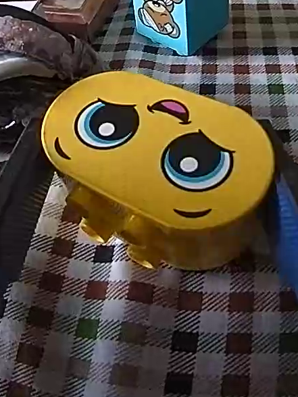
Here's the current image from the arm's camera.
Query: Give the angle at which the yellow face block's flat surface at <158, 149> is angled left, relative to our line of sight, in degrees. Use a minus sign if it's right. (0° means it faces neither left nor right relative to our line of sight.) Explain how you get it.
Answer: Normal (right, down, forward): x=-0.08, y=-0.46, z=-0.88
Result: 5
